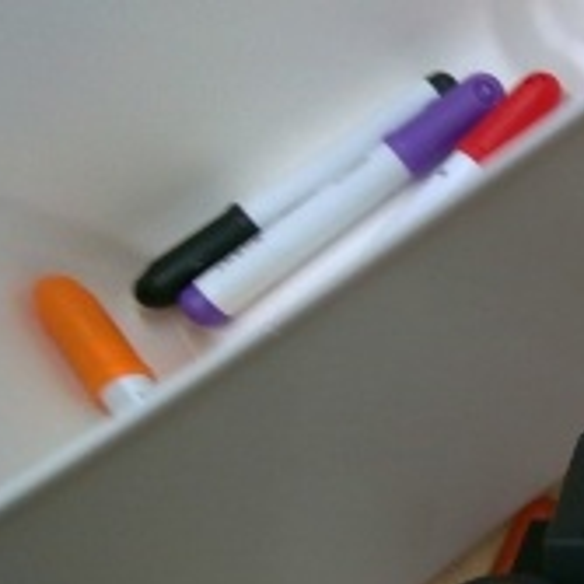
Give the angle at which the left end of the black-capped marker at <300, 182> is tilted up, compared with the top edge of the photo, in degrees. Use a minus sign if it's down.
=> -35
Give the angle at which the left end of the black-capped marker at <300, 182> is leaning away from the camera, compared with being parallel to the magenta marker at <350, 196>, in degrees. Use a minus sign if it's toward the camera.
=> -2
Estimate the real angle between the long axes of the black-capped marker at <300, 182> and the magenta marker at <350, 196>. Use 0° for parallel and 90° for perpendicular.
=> 2 deg
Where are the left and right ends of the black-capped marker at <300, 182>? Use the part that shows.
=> <135, 297> and <452, 77>
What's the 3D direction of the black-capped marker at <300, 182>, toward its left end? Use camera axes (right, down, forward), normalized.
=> [-0.77, 0.63, 0.06]
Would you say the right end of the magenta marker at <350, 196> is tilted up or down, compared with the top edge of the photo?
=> up
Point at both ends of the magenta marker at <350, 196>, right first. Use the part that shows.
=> <500, 84> and <190, 316>
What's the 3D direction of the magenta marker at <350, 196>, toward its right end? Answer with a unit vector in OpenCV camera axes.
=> [0.76, -0.65, -0.09]
